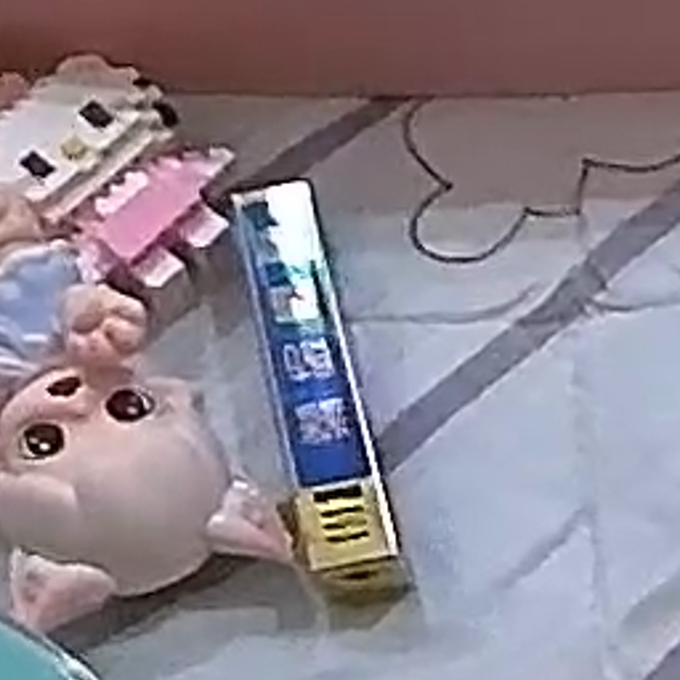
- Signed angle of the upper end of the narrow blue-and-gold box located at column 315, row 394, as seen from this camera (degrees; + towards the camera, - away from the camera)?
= -26
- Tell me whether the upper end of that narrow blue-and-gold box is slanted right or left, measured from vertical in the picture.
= left
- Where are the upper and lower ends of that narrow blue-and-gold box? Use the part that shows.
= column 270, row 184 and column 366, row 601
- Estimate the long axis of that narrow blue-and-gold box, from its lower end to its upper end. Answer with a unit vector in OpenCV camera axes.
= [-0.18, -0.87, 0.45]
